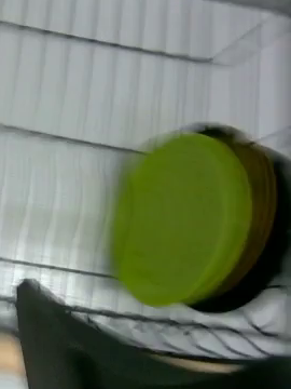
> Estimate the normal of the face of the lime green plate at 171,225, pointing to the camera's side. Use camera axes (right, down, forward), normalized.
[-0.79, -0.15, -0.59]
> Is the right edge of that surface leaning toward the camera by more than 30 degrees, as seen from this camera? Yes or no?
yes
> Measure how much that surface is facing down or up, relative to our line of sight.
11 degrees up
